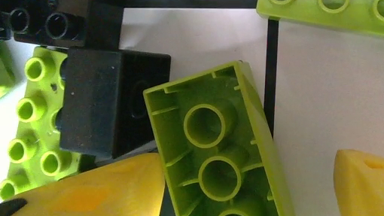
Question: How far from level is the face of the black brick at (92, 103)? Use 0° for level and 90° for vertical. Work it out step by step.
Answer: Normal (right, down, forward): x=-0.36, y=0.11, z=-0.93
Up: x=-0.37, y=0.12, z=-0.92
Result: 1°

